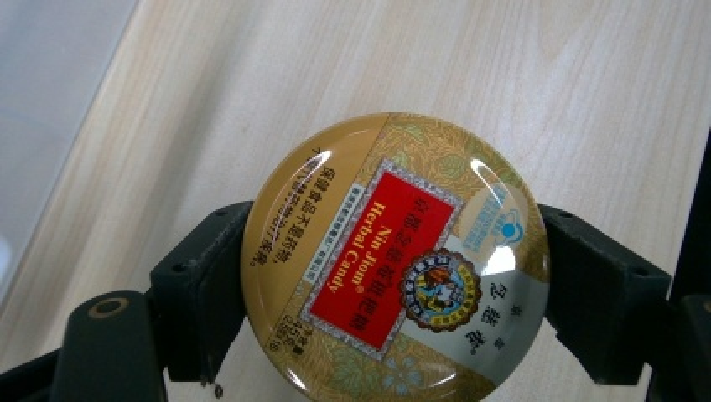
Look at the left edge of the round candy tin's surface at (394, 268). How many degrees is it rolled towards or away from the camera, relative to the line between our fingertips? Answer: away from the camera by 1°
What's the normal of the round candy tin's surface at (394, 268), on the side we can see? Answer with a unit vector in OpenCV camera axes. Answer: (-0.01, -0.04, -1.00)
